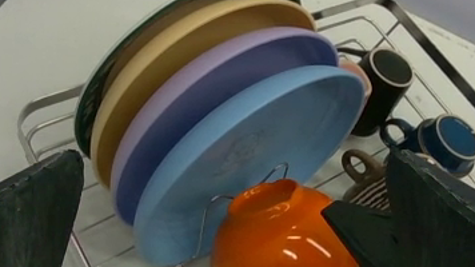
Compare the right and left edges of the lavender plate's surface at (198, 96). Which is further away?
The right edge.
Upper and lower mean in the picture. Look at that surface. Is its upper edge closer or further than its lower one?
Closer.
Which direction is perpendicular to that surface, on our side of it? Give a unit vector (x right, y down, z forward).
x=0.58, y=0.68, z=-0.45
